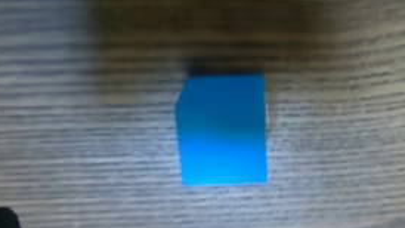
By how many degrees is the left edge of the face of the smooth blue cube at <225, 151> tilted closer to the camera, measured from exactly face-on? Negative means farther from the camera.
-3
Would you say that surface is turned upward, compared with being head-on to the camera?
No
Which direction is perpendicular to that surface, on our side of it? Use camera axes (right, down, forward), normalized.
x=-0.10, y=0.38, z=-0.92
